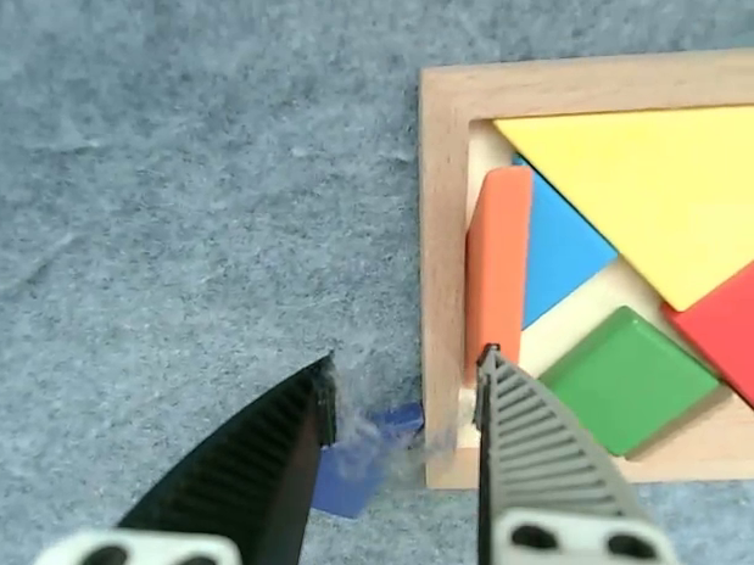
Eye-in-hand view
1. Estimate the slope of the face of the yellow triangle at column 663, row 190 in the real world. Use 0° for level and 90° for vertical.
1°
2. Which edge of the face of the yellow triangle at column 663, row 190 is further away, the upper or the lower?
lower
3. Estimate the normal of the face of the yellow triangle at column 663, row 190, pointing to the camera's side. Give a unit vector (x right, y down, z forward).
x=0.01, y=0.46, z=-0.89
